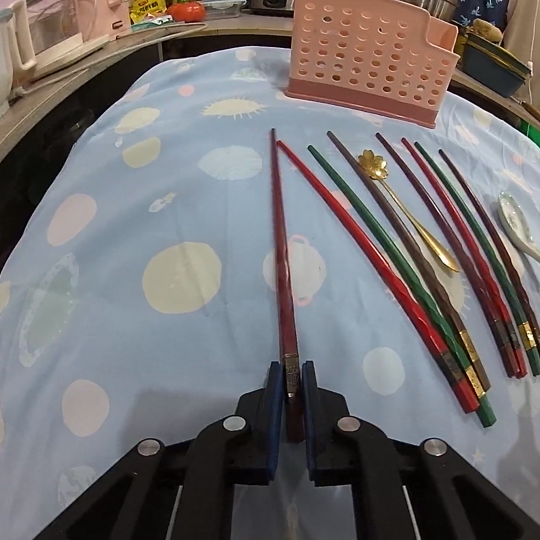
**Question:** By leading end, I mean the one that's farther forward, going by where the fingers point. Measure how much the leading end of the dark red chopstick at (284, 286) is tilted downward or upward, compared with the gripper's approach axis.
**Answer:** 46 degrees upward

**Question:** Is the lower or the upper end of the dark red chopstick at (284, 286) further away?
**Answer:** the upper end

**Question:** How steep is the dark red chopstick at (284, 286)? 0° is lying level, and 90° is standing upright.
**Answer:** 2 degrees

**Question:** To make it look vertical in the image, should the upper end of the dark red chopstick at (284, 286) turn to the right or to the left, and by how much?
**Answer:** turn it 5 degrees to the right

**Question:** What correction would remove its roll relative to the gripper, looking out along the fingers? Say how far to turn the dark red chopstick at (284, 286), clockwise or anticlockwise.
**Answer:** turn it 7 degrees clockwise

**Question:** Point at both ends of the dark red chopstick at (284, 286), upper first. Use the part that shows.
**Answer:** (272, 129) and (297, 443)

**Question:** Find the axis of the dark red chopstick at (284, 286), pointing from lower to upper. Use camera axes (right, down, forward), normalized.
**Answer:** (-0.04, -0.83, 0.56)

